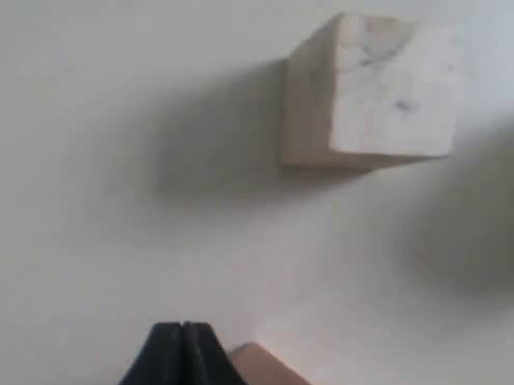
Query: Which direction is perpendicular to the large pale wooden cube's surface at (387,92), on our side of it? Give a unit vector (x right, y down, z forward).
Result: [0.31, -0.06, -0.95]
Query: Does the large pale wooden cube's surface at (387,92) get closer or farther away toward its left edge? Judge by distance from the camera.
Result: Closer
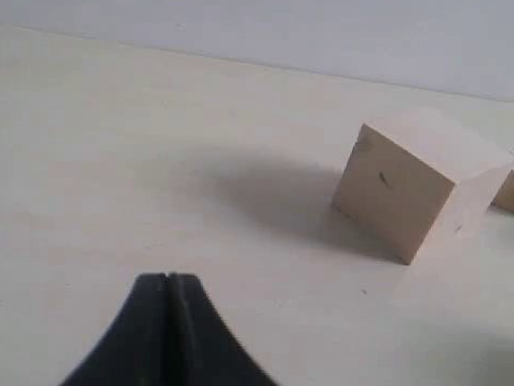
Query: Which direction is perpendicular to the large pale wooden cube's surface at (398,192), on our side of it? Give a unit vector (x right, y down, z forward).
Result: [-0.78, 0.24, -0.58]
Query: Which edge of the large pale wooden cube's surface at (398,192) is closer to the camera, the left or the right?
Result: The right edge
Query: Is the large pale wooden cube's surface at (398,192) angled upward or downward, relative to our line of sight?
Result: Downward
